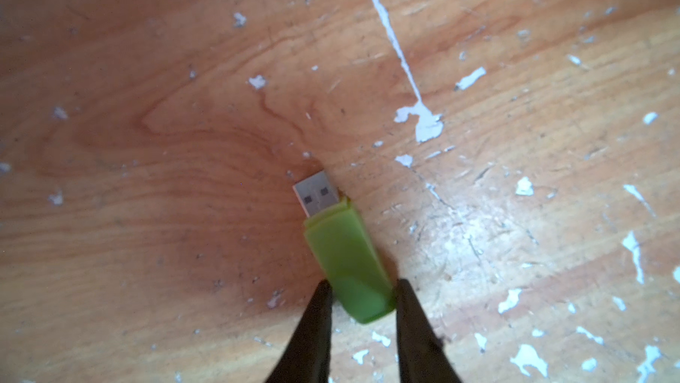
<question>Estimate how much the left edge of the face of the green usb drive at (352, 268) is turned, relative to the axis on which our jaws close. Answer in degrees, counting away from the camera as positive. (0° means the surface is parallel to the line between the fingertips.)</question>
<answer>0</answer>
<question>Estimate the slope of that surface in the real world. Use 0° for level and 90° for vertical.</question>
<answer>3°.</answer>
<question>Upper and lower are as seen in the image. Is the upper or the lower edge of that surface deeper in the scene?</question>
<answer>Lower.</answer>
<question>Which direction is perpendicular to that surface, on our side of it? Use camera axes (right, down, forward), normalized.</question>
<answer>x=-0.09, y=0.31, z=-0.95</answer>
